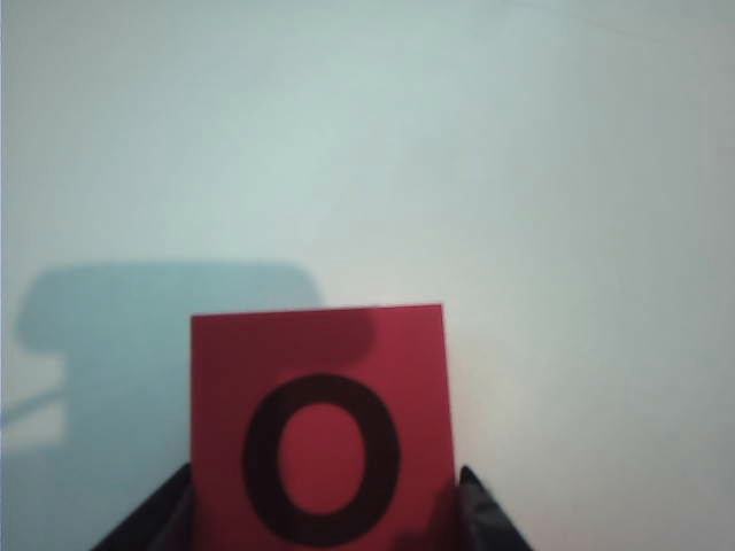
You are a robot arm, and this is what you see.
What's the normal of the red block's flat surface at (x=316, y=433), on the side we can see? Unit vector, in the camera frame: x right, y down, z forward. x=0.02, y=-0.09, z=-1.00
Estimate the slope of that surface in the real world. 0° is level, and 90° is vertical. 4°
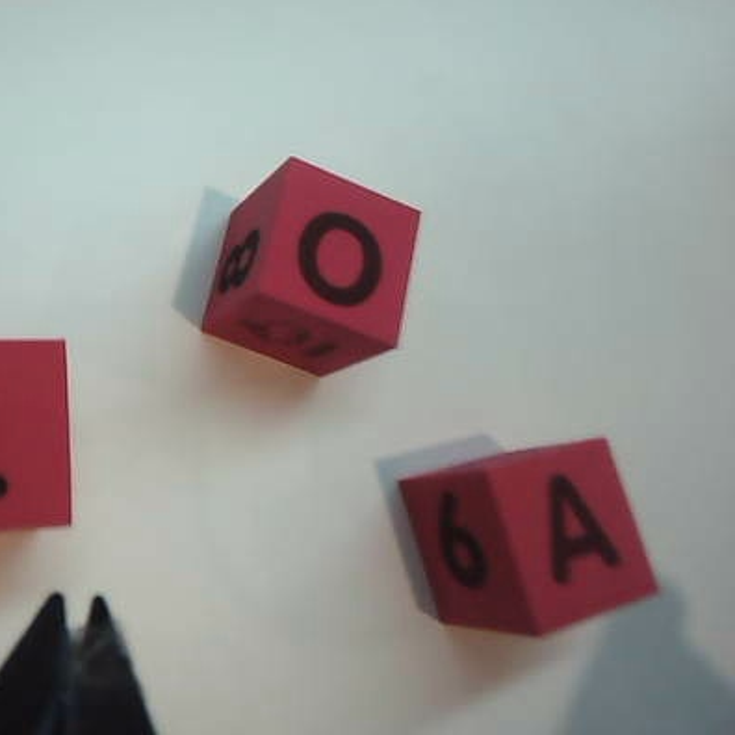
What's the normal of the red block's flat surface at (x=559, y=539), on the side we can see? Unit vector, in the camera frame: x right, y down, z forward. x=0.51, y=-0.22, z=-0.83
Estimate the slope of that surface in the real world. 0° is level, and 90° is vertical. 0°
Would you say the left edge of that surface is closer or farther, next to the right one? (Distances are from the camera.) Closer
